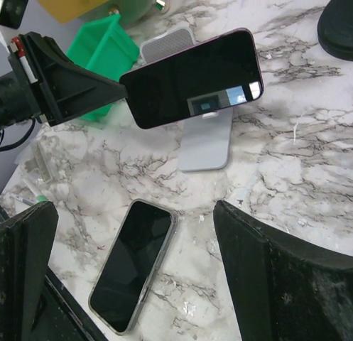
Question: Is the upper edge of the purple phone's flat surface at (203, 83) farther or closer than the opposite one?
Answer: Closer

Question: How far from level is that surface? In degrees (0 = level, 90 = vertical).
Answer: 58°

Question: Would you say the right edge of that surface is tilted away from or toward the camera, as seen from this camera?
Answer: Toward

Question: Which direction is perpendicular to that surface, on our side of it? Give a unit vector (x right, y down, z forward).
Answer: [-0.37, 0.55, -0.75]

